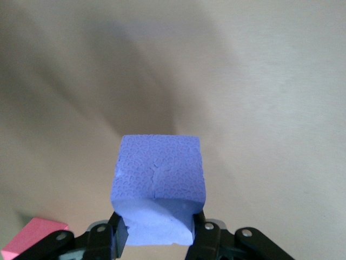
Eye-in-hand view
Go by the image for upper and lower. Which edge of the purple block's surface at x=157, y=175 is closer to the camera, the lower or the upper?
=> Lower
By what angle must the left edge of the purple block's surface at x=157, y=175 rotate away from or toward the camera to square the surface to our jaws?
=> Turn it 1 degree away from the camera
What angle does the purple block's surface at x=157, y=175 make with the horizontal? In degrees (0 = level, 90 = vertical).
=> 72 degrees
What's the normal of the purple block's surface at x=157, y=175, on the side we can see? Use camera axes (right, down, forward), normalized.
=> [0.02, -0.77, -0.64]
